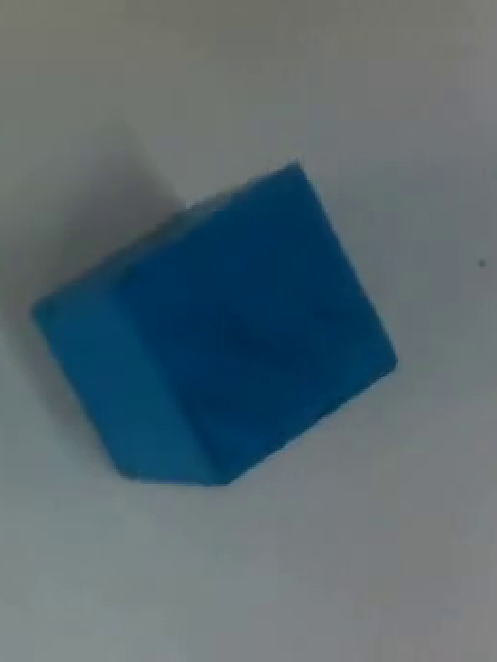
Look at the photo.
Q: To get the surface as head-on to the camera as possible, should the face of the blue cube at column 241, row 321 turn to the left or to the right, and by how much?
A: Turn it left by 25 degrees.
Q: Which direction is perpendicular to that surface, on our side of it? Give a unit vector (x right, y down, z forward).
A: [0.43, -0.09, -0.90]
